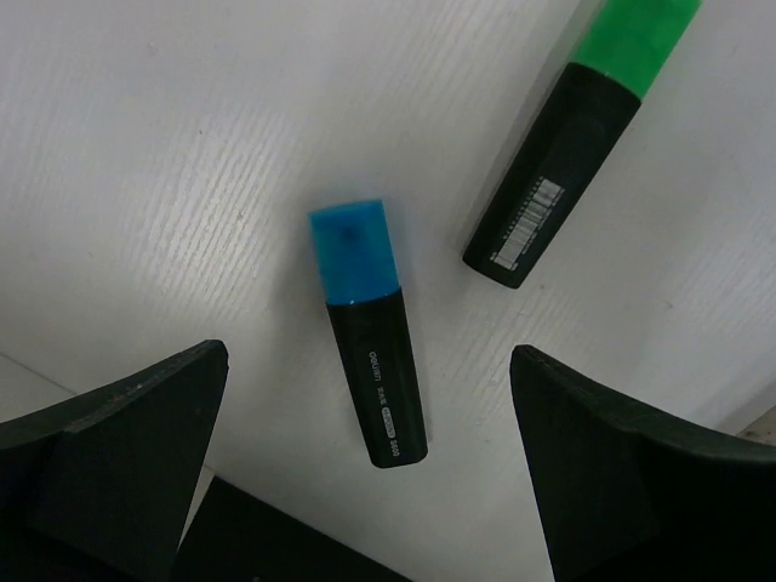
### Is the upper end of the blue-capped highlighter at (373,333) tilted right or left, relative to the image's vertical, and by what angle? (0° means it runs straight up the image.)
13 degrees left

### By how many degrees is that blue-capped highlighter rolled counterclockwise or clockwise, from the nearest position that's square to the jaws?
13 degrees counterclockwise

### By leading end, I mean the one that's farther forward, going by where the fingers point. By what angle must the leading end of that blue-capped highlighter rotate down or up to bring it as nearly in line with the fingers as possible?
turn it 60 degrees down

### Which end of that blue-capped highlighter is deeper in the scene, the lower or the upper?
lower

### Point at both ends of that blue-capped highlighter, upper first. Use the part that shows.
(344,205) and (403,465)

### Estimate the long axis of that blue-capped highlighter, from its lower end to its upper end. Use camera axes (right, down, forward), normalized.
(-0.19, -0.93, -0.32)

